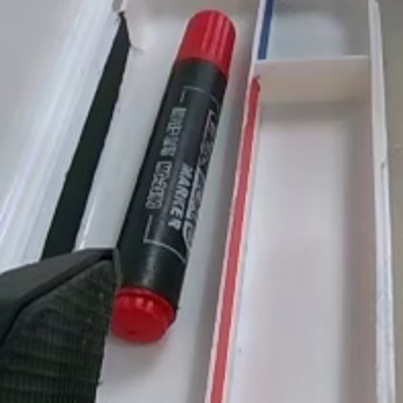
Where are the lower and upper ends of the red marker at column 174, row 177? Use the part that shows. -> column 134, row 342 and column 214, row 10
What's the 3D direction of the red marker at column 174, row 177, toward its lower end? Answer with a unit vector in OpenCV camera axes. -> [-0.15, 0.73, -0.67]
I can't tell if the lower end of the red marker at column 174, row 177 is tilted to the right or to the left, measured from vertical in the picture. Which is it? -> left
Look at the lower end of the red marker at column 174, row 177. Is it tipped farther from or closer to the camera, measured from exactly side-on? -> closer
